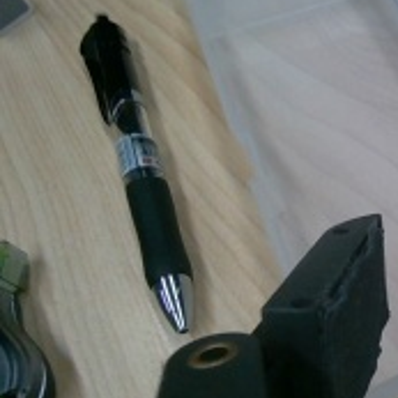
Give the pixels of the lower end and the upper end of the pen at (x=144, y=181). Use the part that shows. (x=188, y=331) and (x=96, y=14)
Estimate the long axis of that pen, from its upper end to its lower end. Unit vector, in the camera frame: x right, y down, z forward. (0.22, 0.74, -0.63)
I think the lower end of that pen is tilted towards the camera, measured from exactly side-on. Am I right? Yes
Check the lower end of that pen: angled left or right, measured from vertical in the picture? Right
